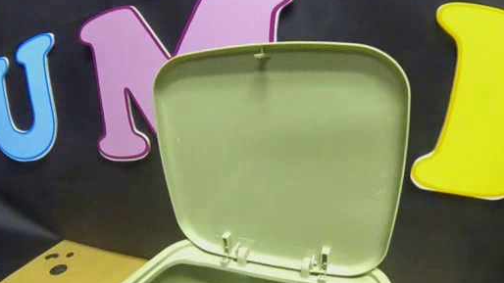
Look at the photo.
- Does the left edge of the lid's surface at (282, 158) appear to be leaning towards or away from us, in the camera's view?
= away
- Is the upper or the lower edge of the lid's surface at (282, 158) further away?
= lower
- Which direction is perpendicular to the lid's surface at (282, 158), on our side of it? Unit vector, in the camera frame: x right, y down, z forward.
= [-0.42, 0.22, -0.88]
